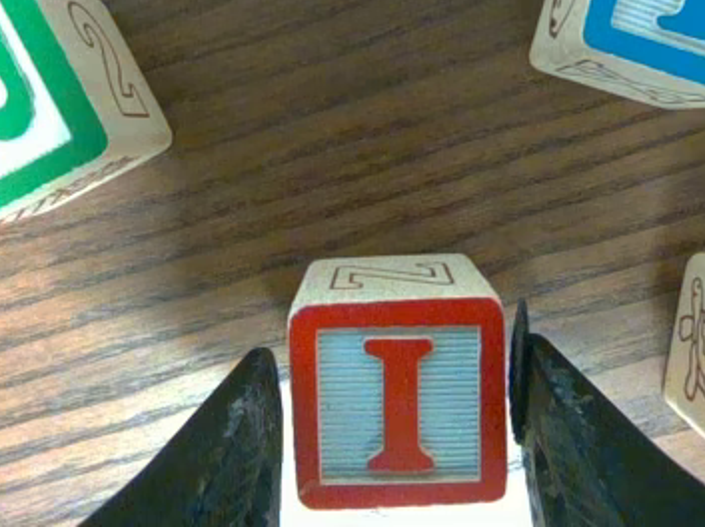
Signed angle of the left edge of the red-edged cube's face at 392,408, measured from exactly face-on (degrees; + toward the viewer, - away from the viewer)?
0
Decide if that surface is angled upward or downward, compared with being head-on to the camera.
down
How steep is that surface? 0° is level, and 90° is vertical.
2 degrees
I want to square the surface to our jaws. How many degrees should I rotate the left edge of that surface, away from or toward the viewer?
turn it toward the viewer by 1 degree
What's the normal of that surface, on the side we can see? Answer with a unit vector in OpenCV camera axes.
(-0.07, 0.19, -0.98)
